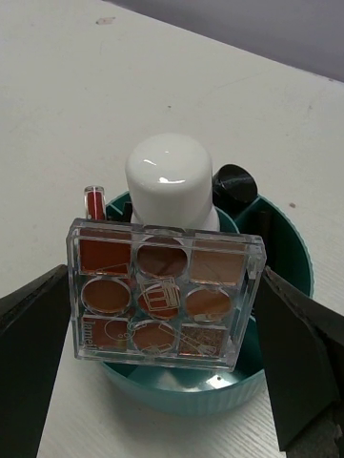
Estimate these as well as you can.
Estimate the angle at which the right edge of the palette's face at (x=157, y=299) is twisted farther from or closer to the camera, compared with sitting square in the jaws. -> 0°
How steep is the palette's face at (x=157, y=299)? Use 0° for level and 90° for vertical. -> 62°
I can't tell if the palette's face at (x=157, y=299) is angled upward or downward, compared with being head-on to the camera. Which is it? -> down
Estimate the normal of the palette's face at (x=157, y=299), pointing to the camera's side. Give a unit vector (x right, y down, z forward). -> (-0.02, 0.43, -0.90)
